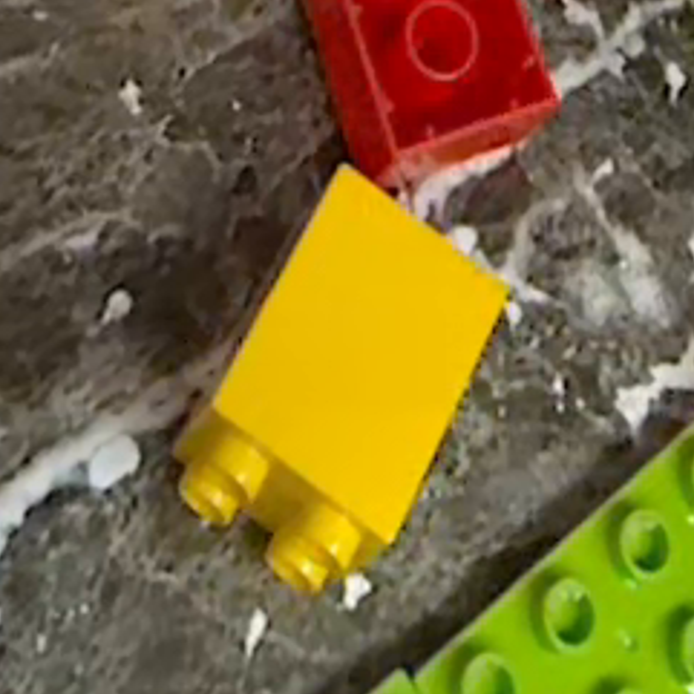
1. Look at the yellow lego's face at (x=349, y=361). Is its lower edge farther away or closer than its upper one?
Closer
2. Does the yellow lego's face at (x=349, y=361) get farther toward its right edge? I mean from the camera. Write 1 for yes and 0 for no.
1
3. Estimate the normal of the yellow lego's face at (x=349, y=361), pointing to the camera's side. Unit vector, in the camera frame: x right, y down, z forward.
[0.26, -0.22, -0.94]
